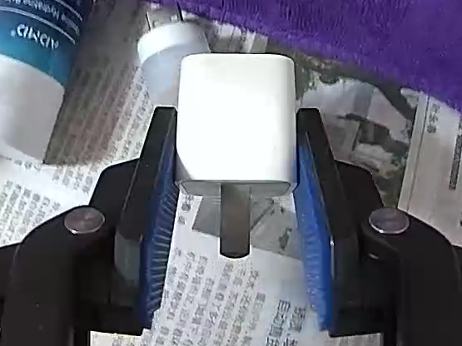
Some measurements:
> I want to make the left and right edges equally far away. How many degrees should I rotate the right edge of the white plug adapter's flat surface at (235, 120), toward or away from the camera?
turn it 3 degrees away from the camera
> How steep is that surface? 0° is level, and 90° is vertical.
7 degrees
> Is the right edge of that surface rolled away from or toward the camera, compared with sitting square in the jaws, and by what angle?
3 degrees toward the camera
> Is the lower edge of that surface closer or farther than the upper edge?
closer
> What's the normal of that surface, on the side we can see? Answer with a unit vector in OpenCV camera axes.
x=-0.06, y=-0.10, z=-0.99
